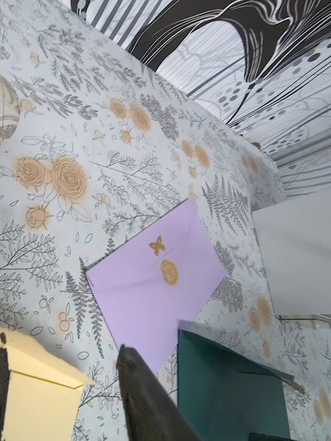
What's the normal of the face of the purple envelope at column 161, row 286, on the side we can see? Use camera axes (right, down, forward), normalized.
x=0.80, y=-0.28, z=-0.52
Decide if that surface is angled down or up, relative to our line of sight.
up
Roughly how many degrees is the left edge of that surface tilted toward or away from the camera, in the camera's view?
toward the camera by 54°
